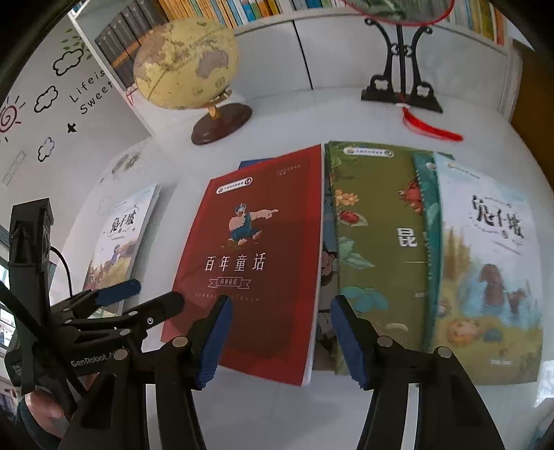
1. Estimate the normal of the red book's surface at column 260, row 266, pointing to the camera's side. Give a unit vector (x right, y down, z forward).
[-0.45, -0.51, -0.73]
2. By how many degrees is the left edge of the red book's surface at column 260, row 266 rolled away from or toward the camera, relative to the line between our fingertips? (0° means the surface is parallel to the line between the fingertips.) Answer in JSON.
{"direction": "away", "degrees": 26}
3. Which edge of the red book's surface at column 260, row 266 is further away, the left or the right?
The left edge
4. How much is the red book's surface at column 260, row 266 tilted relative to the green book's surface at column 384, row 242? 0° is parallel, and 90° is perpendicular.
17 degrees
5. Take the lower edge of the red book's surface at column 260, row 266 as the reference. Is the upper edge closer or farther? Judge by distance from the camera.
Farther
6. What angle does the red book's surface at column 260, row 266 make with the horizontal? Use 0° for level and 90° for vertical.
11 degrees
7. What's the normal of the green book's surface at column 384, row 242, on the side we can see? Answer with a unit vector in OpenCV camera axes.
[-0.17, -0.53, -0.83]
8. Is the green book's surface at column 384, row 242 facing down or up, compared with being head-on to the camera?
Up
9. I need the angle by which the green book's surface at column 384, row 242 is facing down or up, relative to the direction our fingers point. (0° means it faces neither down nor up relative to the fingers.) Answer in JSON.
{"direction": "up", "degrees": 41}
